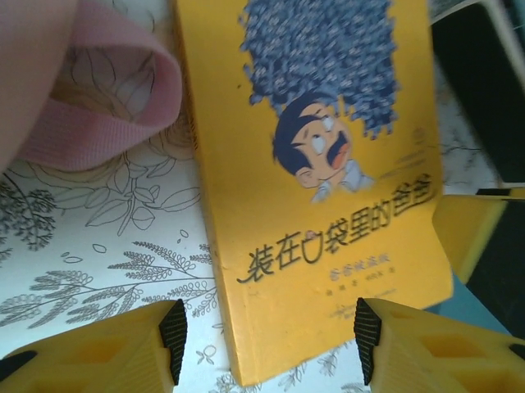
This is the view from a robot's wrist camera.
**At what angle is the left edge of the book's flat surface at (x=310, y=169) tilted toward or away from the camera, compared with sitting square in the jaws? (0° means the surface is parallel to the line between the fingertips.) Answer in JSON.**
{"direction": "toward", "degrees": 26}

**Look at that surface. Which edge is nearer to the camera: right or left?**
The left edge.

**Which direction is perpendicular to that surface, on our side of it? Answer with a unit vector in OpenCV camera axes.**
x=0.41, y=0.06, z=-0.91

